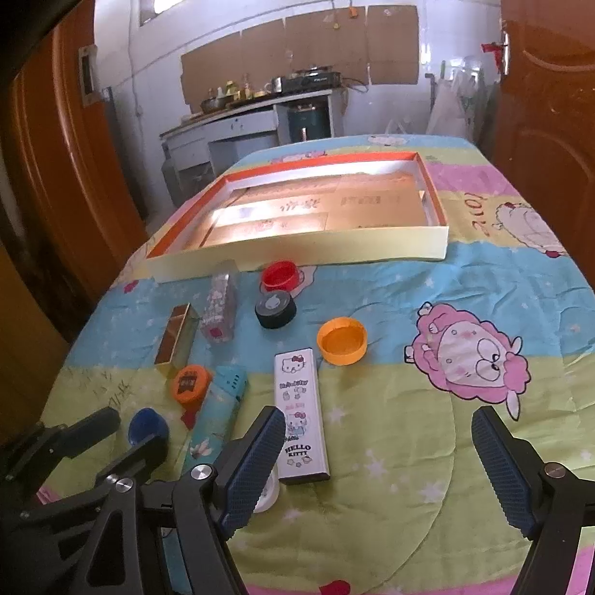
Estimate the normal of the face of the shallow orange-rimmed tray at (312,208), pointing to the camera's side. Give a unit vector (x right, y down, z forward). x=-0.23, y=-0.72, z=-0.65
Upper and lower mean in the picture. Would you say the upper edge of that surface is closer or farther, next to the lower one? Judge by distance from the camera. farther
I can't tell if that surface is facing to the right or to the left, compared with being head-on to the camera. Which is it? to the left
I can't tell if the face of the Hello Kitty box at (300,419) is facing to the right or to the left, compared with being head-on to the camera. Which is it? to the left
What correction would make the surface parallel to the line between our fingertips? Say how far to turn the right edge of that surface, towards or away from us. turn it 3° away from us
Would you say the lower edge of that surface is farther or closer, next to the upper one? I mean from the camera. closer
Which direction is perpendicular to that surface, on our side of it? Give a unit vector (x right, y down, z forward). x=-0.25, y=-0.72, z=-0.65
